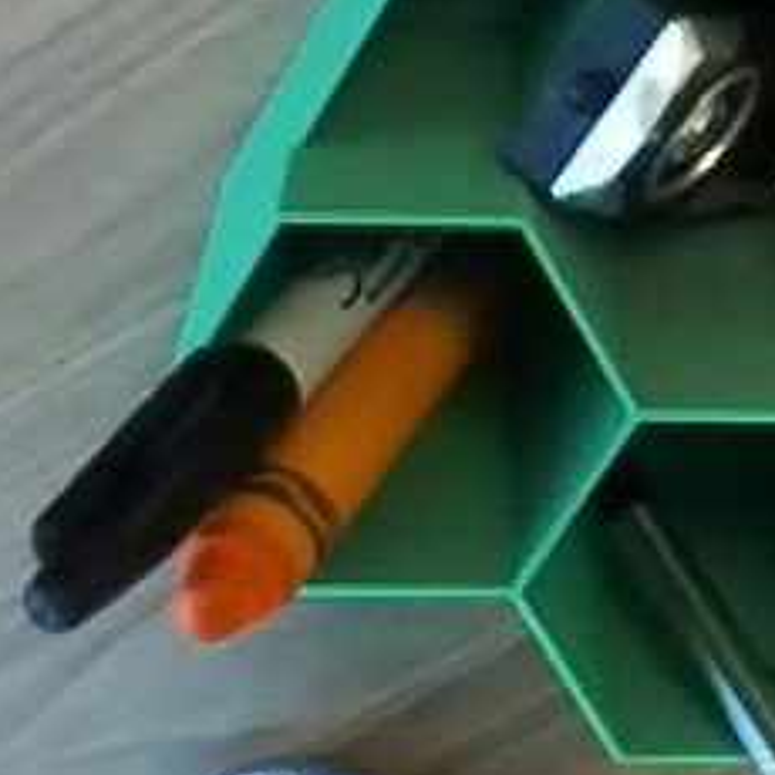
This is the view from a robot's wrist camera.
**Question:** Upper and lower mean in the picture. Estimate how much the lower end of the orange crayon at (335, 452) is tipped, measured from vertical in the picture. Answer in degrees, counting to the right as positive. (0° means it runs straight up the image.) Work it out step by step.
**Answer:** Ends: lower (190, 637); upper (478, 270)
Result: -38

